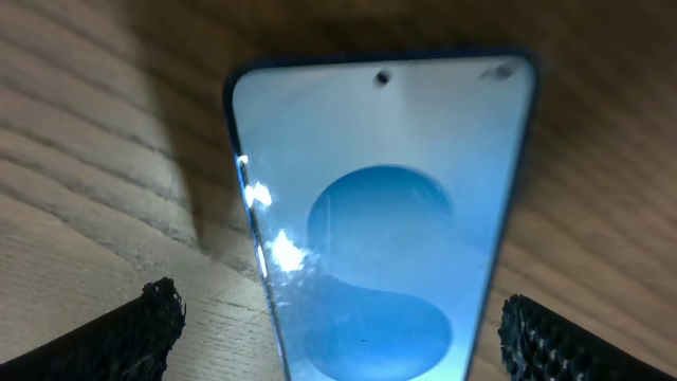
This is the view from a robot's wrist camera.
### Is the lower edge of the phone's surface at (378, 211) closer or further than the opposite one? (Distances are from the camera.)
Further

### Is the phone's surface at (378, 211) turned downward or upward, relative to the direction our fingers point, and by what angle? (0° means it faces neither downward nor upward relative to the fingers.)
Downward by 4 degrees

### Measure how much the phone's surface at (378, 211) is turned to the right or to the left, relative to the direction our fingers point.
To the right by 3 degrees

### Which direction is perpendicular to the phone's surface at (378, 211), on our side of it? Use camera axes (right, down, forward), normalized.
[0.05, 0.49, -0.87]

